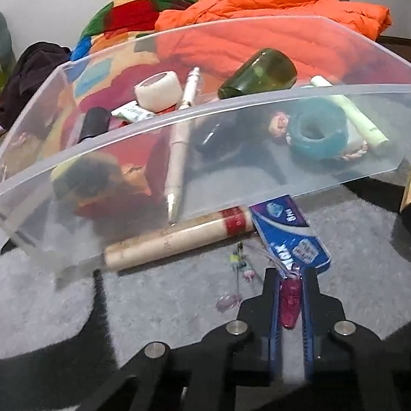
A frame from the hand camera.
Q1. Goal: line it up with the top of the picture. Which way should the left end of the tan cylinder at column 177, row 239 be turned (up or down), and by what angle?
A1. turn it 19 degrees up

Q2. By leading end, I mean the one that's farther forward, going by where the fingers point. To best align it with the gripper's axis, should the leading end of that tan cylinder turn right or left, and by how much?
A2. turn it 67 degrees left

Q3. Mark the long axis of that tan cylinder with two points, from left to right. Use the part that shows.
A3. column 105, row 264 and column 250, row 214

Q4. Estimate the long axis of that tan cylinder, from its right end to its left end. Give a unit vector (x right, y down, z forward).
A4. x=-0.95, y=0.31, z=-0.02

